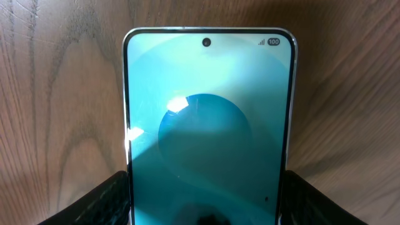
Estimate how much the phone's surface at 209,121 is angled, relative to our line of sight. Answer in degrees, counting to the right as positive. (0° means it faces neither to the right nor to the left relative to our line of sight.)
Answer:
-1
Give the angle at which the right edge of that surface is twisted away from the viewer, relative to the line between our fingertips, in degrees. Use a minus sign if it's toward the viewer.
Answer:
-3
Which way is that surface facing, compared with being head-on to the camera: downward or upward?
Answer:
Downward
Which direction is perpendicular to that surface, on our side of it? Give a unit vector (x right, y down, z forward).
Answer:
x=-0.05, y=0.18, z=-0.98
